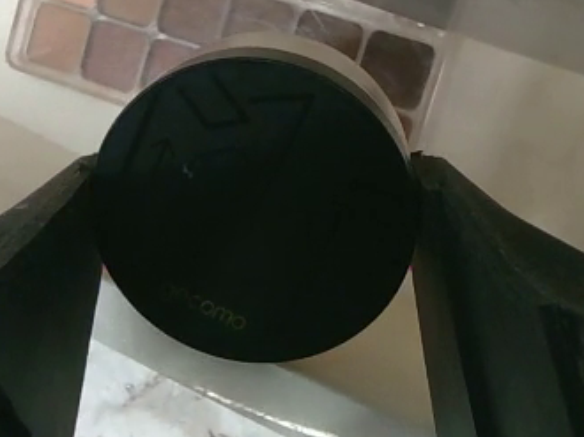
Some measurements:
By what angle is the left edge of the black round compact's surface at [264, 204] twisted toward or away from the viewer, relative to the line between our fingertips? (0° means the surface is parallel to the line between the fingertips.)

5 deg away.

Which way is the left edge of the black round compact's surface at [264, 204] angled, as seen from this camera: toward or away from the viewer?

Away.

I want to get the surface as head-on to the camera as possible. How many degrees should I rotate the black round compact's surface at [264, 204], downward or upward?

Turn it 20 deg up.

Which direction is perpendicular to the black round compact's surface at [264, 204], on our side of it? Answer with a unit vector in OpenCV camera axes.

x=-0.11, y=0.36, z=-0.93

